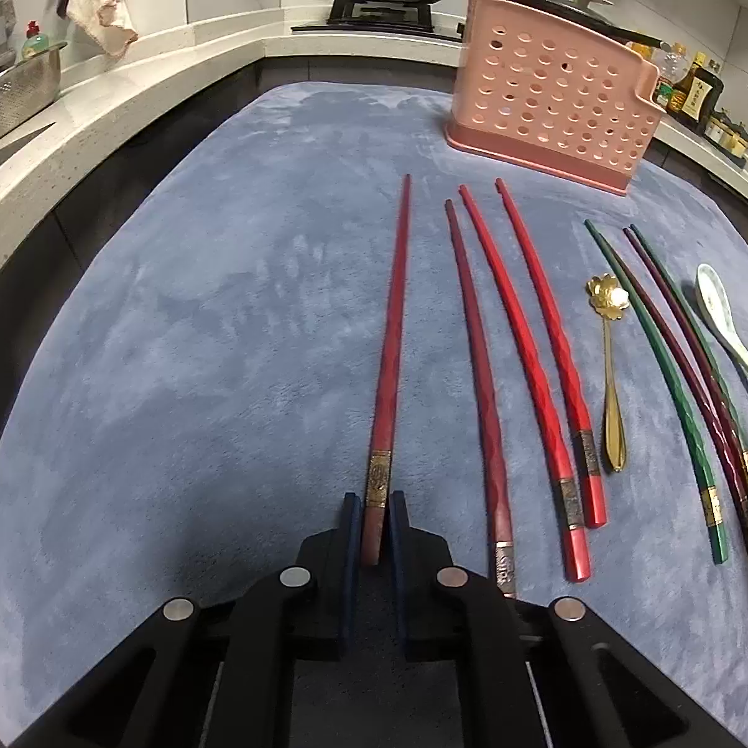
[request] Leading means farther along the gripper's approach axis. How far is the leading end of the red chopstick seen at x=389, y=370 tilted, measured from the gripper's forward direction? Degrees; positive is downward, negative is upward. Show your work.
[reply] Ends: upper x=407, y=176; lower x=368, y=566
Axis, lower to upper (right, down, forward): x=0.10, y=-0.83, z=0.54
Fingers: x=-0.01, y=-0.19, z=0.98
Result: -46
